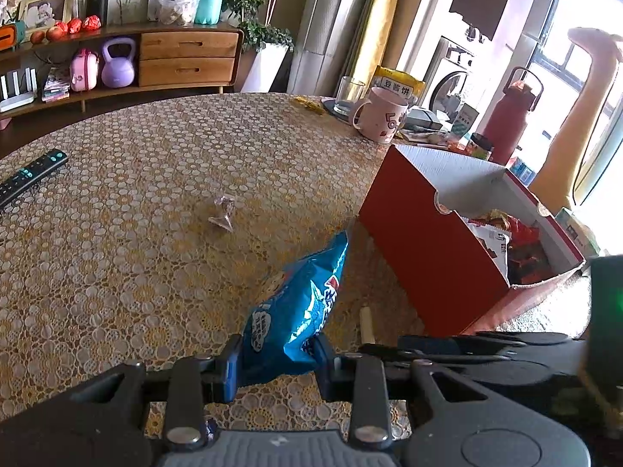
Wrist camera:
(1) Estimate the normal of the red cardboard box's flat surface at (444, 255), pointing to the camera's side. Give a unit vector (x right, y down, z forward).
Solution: x=-0.89, y=0.04, z=-0.45
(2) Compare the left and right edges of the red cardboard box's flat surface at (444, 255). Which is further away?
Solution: The left edge
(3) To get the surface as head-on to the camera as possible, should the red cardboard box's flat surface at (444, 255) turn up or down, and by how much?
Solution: Turn it 4 deg up
